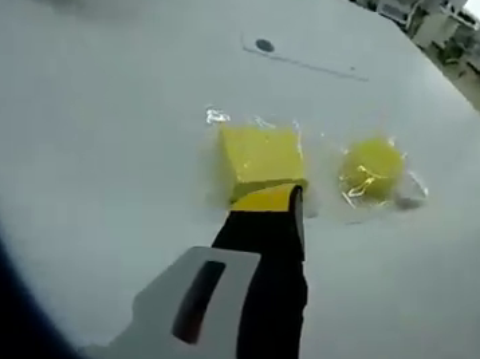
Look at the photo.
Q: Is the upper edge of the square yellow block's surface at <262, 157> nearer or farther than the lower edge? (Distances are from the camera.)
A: farther
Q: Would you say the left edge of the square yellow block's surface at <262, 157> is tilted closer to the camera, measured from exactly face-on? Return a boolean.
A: true
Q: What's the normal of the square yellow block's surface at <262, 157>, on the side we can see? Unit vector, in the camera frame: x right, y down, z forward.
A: [0.21, -0.56, -0.80]
